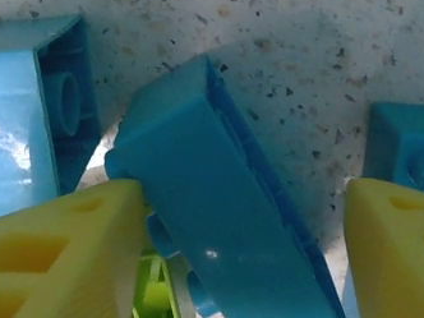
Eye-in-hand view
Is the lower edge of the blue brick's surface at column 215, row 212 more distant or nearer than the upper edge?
More distant.

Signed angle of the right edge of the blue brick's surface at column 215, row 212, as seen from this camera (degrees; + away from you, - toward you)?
-2

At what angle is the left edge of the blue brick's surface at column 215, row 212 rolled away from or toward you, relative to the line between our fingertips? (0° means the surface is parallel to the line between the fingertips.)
0°.

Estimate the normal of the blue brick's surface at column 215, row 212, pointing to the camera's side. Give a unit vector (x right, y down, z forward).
(-0.04, 0.48, -0.88)

